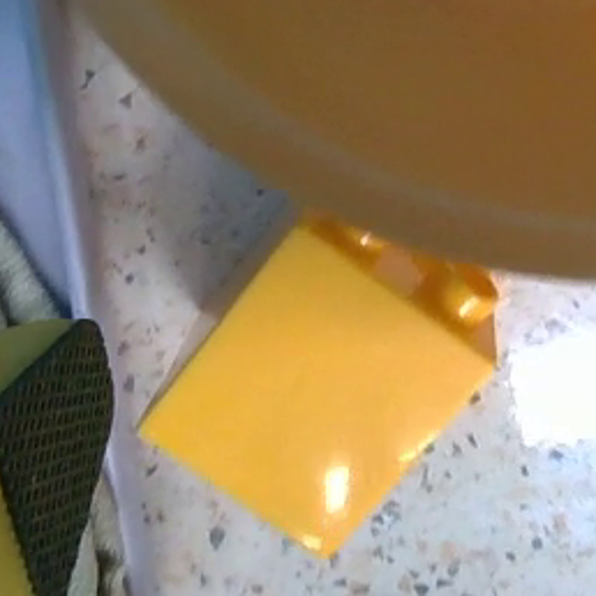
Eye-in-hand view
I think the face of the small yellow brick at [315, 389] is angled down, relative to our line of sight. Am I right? yep
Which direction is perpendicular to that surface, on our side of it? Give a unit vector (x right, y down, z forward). [-0.17, 0.47, -0.87]
